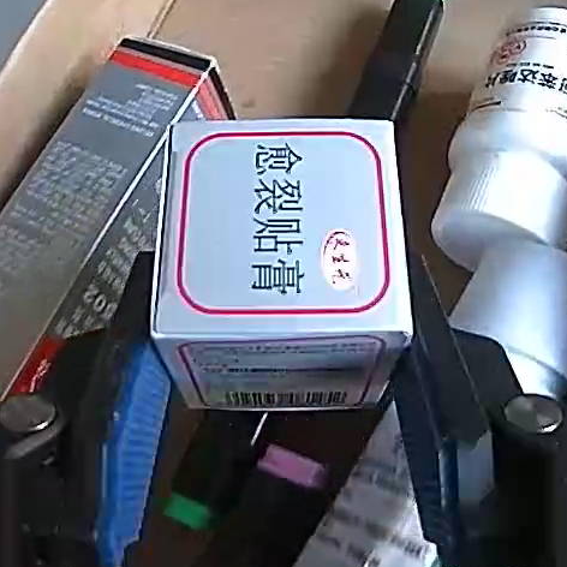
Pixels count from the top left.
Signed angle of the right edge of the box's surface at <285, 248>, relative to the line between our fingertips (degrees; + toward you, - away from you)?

3

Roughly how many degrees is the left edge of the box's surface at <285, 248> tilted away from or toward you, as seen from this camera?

Away by 3 degrees.

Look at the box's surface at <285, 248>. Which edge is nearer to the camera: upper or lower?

Lower.

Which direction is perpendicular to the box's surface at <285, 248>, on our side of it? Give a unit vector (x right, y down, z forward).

x=-0.04, y=-0.39, z=-0.92

